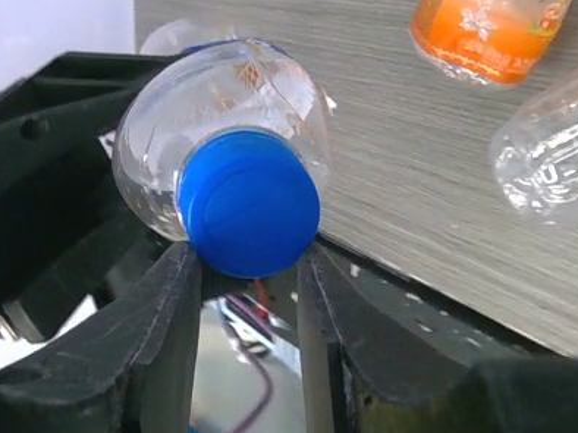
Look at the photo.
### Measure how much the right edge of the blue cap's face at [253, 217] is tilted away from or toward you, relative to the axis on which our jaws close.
5 deg away

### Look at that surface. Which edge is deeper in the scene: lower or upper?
lower

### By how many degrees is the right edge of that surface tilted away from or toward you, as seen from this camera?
5 deg away

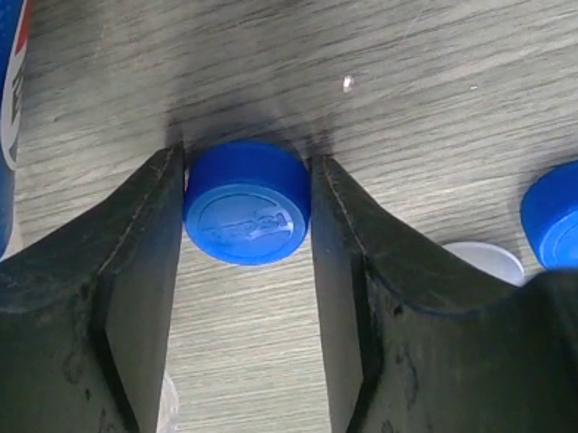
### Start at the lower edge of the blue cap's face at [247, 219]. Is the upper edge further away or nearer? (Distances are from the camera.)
nearer

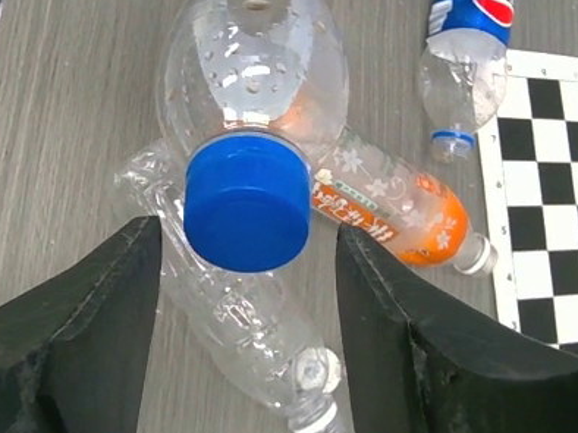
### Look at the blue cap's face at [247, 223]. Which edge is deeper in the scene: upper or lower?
lower

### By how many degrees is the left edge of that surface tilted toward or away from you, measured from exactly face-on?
0 deg

